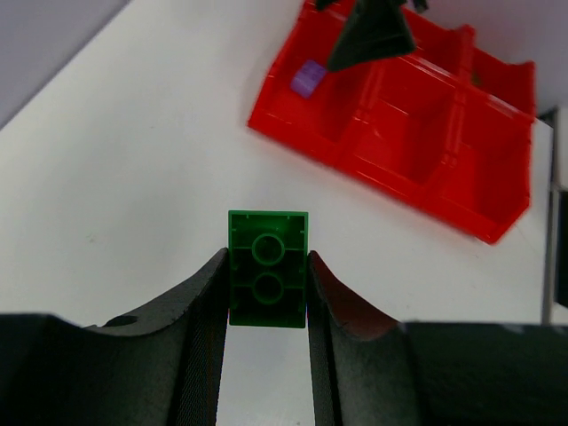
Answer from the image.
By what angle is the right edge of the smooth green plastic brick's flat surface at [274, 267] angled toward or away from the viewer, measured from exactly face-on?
5° toward the viewer
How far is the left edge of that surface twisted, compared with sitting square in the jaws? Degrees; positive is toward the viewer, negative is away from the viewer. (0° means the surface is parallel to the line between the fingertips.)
-3
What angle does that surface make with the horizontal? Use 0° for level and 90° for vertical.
30°
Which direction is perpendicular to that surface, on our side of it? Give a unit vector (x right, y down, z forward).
(-0.06, 0.04, -1.00)
